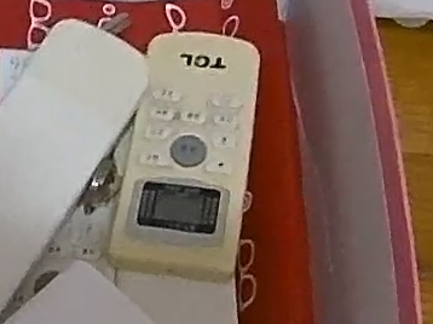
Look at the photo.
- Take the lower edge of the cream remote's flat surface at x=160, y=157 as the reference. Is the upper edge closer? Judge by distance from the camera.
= Nope
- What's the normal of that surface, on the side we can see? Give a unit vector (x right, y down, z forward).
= x=0.06, y=-0.49, z=-0.87
